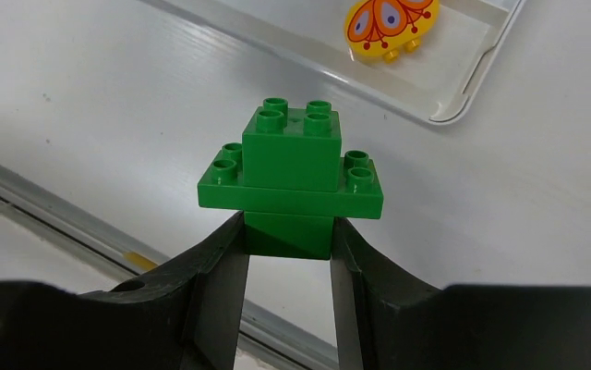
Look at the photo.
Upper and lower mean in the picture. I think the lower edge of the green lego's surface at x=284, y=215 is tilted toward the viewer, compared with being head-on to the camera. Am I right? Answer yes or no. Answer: no
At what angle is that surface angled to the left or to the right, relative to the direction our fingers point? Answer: left by 3°
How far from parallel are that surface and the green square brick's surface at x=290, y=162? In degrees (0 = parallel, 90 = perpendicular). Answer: 1°
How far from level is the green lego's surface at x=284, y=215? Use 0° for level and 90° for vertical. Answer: 17°
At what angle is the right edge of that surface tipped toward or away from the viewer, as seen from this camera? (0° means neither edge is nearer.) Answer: toward by 6°
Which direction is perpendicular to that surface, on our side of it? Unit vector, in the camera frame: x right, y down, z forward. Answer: (-0.07, 0.44, -0.90)
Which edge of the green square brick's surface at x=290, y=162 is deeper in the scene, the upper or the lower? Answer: lower
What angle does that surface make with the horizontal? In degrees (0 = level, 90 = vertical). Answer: 15°
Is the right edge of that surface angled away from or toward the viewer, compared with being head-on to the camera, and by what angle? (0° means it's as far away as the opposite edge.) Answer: toward by 6°
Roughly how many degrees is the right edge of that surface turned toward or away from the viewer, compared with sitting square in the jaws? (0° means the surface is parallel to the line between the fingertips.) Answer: toward by 3°
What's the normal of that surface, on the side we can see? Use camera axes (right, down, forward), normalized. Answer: (-0.08, 0.42, -0.91)
